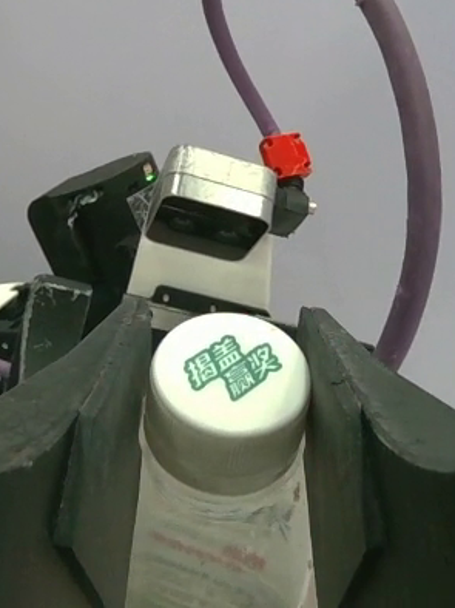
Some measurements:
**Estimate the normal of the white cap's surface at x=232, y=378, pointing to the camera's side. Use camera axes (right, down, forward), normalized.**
[0.05, -0.63, -0.77]

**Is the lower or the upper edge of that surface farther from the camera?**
The upper edge

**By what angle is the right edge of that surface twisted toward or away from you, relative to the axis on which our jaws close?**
3 deg away from me

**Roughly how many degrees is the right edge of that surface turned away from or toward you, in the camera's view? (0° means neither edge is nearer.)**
4 deg away from me

